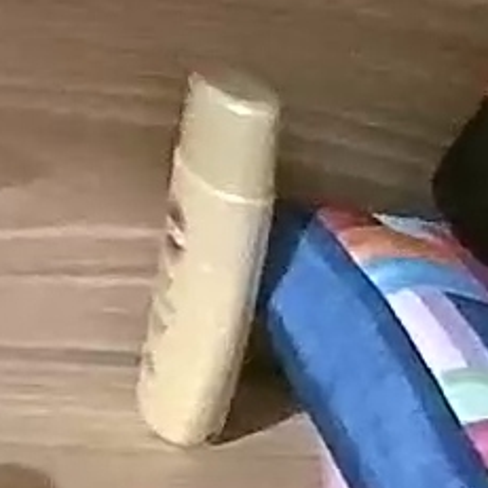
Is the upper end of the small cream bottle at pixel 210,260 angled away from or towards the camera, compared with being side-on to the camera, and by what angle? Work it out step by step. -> Ends: upper 240,75; lower 170,442
Axis, lower to upper (right, down, forward): [0.20, -0.90, -0.38]
Result: 24° towards the camera
